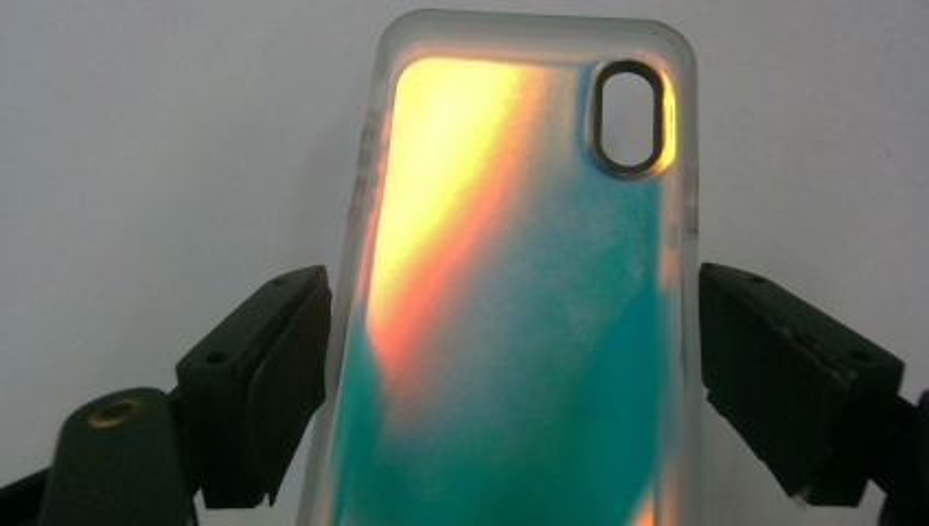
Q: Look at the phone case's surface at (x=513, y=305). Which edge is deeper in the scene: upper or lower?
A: Upper.
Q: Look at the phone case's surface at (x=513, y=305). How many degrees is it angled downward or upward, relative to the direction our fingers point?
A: Up by 32 deg.
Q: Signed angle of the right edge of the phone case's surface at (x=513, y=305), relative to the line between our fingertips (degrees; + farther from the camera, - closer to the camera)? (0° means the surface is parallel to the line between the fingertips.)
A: -2
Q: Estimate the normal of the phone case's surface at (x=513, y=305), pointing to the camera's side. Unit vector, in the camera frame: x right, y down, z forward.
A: x=-0.04, y=-0.25, z=-0.97
